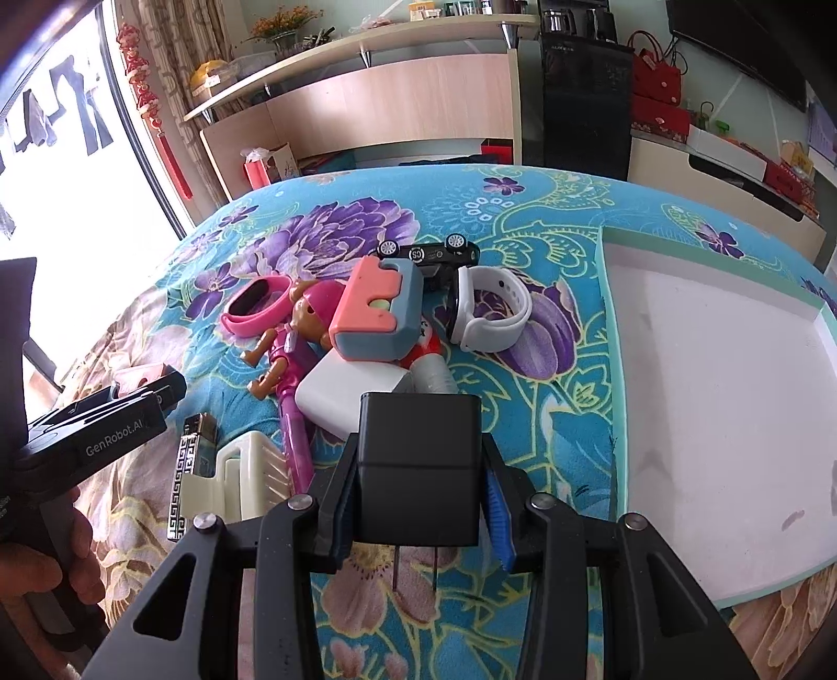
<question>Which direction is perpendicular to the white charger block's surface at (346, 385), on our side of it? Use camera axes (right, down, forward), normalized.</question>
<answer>(-0.06, -0.64, -0.76)</answer>
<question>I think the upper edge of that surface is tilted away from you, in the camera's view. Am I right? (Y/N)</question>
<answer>Y</answer>
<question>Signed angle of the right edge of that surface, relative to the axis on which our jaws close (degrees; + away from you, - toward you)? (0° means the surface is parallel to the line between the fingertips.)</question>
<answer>-4</answer>
